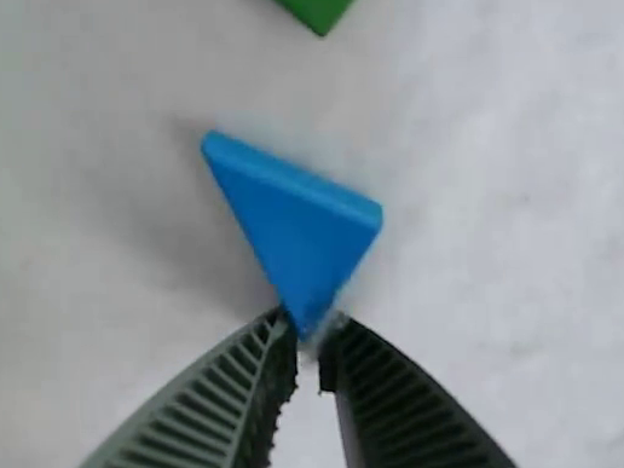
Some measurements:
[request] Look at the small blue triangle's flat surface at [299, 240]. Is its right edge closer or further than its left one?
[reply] Closer.
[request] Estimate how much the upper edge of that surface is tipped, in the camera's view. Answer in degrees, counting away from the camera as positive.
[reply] -34
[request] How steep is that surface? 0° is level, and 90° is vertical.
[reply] 6°.
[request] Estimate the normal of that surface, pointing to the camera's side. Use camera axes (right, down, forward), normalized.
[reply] (-0.11, 0.54, -0.83)
